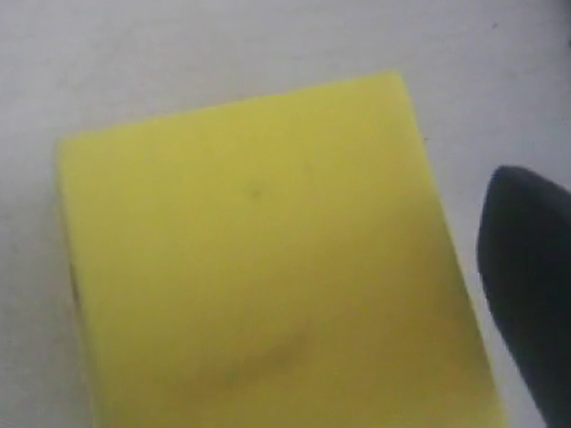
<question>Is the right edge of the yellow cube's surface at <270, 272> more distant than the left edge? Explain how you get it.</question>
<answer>Normal (right, down, forward): (0.29, -0.10, -0.95)
Result: Yes</answer>
